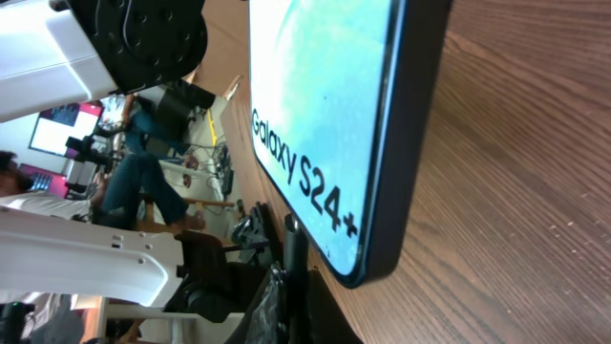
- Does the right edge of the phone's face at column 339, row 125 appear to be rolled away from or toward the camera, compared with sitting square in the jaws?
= Toward
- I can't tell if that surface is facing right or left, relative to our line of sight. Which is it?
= Left
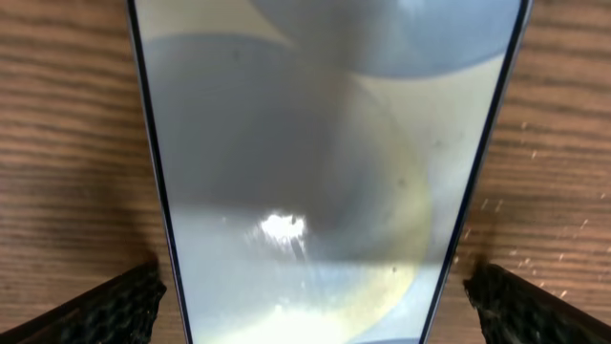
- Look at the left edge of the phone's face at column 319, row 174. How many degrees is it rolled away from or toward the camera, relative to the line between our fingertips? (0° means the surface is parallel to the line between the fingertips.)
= 1 degree toward
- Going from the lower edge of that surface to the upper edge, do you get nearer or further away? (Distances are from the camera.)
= Nearer
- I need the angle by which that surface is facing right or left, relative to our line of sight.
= 3 degrees right
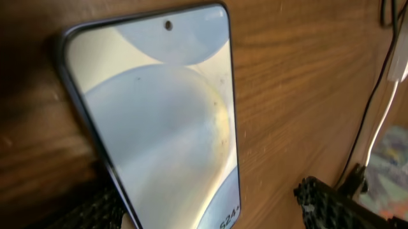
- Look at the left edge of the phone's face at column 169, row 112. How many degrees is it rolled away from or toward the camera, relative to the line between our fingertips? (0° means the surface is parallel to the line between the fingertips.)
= 42 degrees toward
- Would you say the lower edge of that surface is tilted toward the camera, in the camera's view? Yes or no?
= No
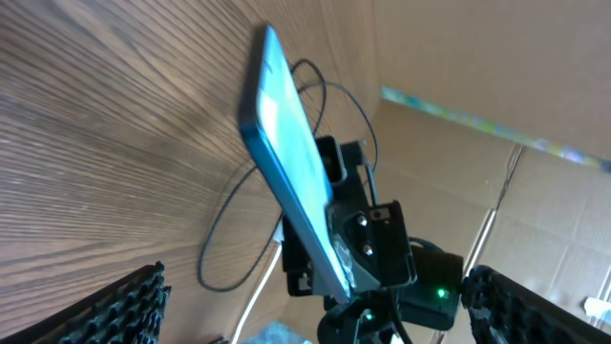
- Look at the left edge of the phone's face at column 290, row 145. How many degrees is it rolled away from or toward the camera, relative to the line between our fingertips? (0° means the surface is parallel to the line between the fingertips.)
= 73 degrees toward
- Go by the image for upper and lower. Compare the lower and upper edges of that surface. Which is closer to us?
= Lower
